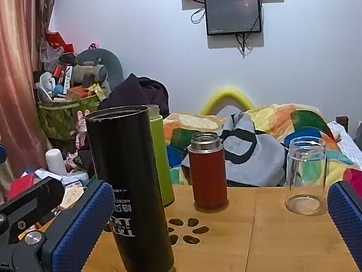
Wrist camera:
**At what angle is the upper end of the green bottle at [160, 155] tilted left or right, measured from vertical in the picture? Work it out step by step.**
Ends: upper [154, 104]; lower [169, 205]
Result: left by 8°

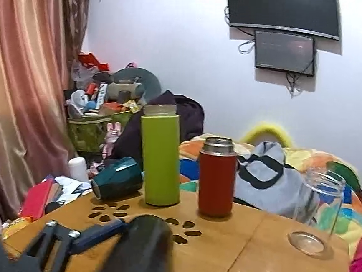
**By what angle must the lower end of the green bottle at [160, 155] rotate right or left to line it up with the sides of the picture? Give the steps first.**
Ends: lower [162, 206]; upper [158, 105]
Result: turn it left by 2°

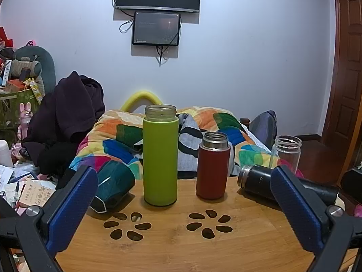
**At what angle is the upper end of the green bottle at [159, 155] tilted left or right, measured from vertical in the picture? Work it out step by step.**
Ends: upper [161, 104]; lower [159, 206]
Result: right by 2°

